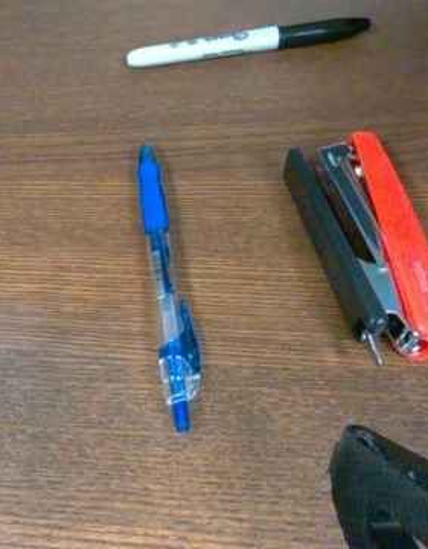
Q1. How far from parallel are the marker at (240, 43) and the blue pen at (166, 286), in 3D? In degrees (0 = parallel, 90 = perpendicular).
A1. 86°

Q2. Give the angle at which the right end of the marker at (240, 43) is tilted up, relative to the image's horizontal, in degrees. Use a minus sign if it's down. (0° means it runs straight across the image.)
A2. 8

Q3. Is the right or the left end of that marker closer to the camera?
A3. left

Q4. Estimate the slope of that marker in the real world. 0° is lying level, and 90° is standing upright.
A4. 1°

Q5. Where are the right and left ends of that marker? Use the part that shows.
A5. (369, 25) and (126, 59)

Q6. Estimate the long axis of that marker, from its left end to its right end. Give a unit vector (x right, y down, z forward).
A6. [0.99, -0.09, 0.09]

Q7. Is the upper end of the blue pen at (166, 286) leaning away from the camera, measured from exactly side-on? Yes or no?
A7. yes

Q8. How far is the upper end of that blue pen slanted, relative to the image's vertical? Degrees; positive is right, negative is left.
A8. -9

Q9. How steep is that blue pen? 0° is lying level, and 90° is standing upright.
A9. 2°

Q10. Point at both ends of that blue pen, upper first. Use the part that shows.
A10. (142, 144) and (190, 431)

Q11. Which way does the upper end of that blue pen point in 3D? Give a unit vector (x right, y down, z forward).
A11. [-0.19, -0.87, 0.46]

